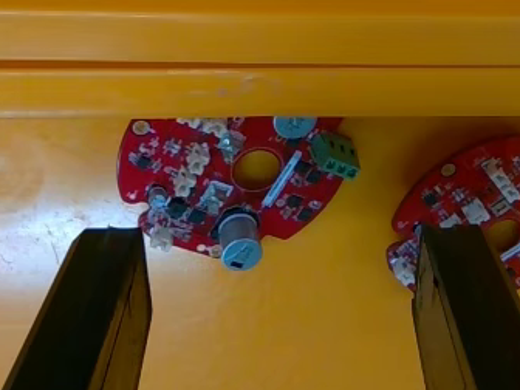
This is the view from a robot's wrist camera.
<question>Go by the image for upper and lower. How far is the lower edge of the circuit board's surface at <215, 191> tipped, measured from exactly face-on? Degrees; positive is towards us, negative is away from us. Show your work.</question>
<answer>Normal (right, down, forward): [0.18, 0.66, -0.73]
Result: -42</answer>
